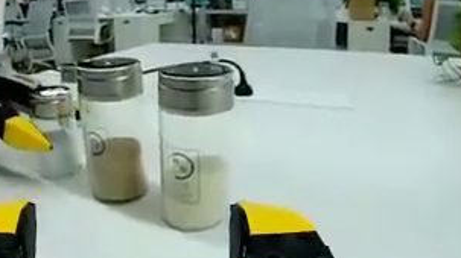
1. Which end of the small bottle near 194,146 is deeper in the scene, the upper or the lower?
The lower end.
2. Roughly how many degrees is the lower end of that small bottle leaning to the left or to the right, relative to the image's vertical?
1° to the left.
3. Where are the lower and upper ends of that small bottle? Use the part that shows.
190,230 and 194,63
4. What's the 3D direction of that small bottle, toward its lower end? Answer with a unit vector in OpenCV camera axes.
x=-0.03, y=0.93, z=0.36
